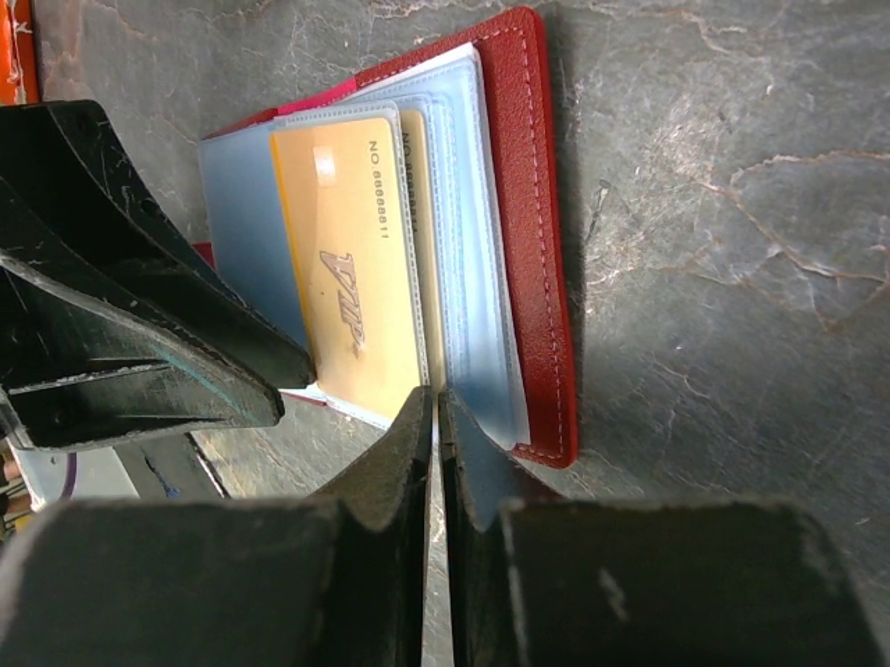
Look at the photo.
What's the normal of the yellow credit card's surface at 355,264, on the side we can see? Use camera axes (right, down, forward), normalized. [-0.65, 0.29, -0.70]
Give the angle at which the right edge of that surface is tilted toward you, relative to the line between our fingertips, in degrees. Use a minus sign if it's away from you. 42
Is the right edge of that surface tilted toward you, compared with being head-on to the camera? Yes.
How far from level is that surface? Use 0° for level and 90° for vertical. 5 degrees.
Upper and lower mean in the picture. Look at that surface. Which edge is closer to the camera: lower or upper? Upper.
